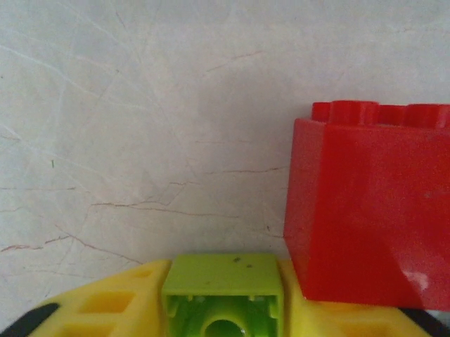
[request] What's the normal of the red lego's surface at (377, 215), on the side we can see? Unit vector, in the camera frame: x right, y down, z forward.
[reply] (-0.08, 0.20, -0.98)
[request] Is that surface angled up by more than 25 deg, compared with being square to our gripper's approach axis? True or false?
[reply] False.
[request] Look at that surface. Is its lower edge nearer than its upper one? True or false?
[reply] False.
